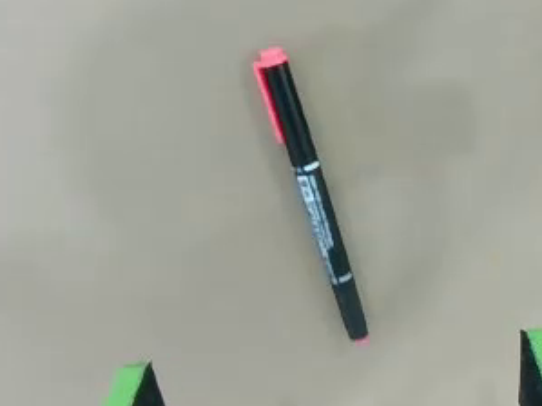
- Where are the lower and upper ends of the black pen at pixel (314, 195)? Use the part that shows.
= (362, 342) and (266, 49)
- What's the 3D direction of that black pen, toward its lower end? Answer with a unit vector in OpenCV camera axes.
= x=0.31, y=0.89, z=0.34
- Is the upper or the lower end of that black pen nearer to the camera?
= Upper.
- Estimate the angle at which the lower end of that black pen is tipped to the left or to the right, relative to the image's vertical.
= Right by 18°.
